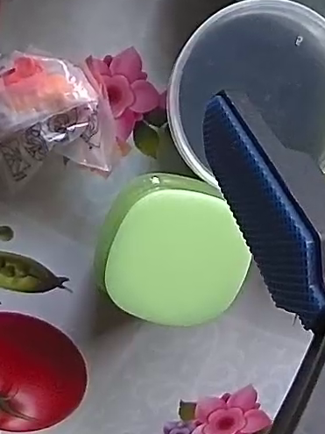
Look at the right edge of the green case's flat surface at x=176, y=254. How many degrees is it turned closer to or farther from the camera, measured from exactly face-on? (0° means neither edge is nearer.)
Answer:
farther from the camera by 6 degrees
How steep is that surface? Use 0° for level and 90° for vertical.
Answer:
1 degree
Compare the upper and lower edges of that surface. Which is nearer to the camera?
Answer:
the upper edge
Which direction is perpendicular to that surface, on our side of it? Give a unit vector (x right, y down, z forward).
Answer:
x=0.08, y=0.14, z=-0.99
